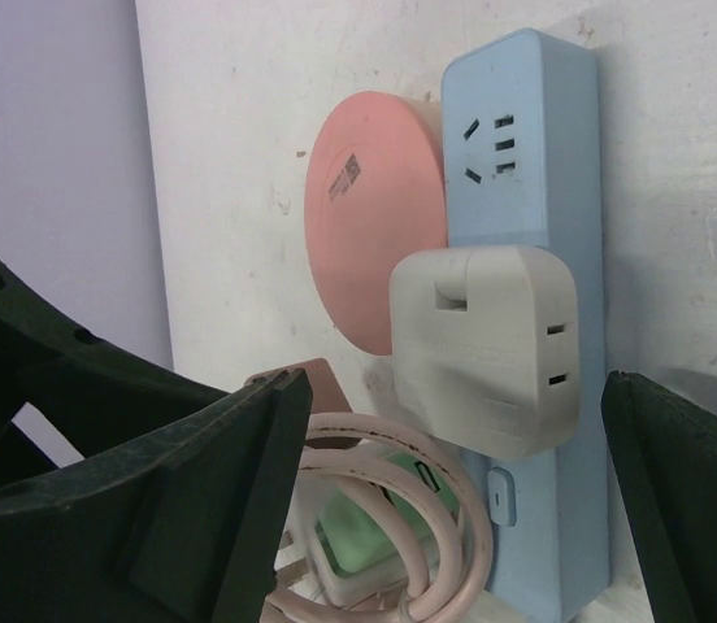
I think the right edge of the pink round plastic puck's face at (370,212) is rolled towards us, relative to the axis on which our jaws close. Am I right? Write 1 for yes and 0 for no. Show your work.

Normal (right, down, forward): (-0.85, 0.14, -0.51)
Line between the fingertips: (0.98, 0.00, -0.18)
Result: 1

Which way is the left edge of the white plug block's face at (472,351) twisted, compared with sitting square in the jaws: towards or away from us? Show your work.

Normal (right, down, forward): (-0.87, 0.08, -0.49)
Line between the fingertips: (0.98, 0.00, -0.18)
Result: Away from us.

